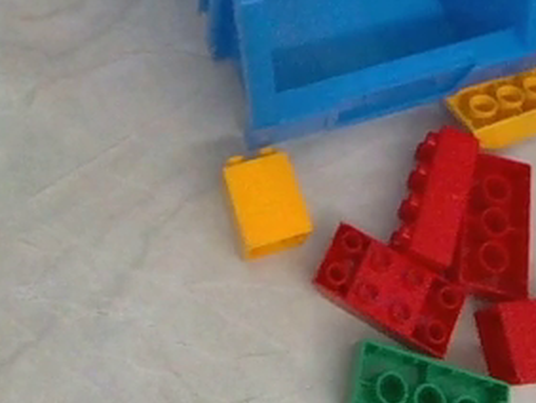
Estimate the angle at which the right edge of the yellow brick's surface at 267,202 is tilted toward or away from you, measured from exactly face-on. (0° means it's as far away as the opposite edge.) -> away by 5 degrees
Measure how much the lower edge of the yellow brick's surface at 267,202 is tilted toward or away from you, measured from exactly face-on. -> toward by 13 degrees
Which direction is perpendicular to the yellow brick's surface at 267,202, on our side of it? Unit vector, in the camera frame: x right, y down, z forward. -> [0.09, -0.23, -0.97]
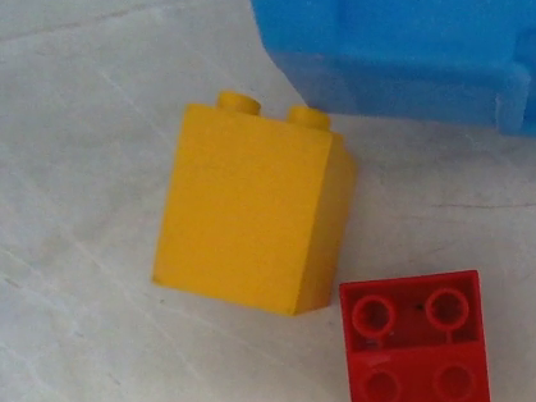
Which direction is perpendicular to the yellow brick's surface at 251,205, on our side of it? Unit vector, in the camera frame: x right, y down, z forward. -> [-0.31, -0.14, -0.94]
